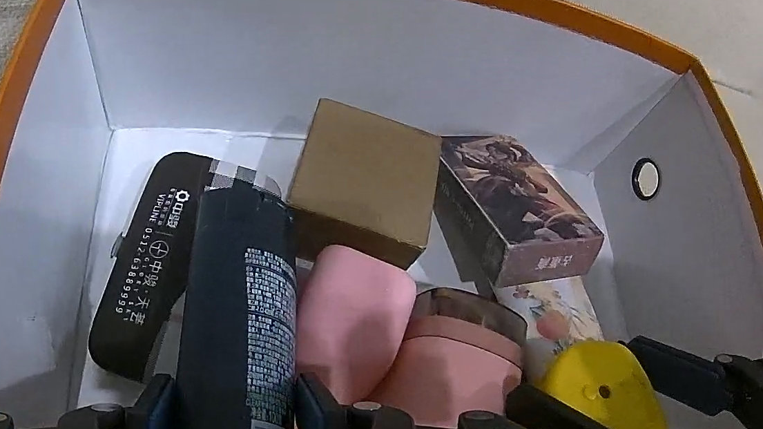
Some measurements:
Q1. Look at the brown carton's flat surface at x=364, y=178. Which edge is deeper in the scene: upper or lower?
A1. Upper

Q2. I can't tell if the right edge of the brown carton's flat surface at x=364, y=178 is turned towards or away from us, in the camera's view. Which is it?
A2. Away

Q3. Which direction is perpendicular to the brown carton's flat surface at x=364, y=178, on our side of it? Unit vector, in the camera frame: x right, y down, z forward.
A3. [0.28, -0.43, -0.86]

